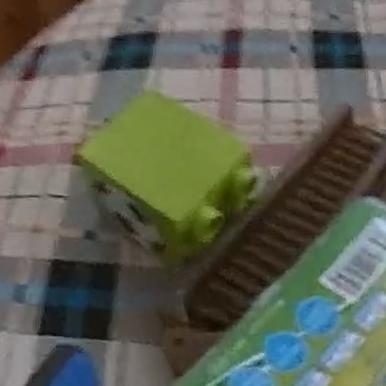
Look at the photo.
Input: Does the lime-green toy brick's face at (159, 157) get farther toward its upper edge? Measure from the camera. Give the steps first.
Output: Normal (right, down, forward): (-0.10, -0.60, -0.80)
Result: Yes
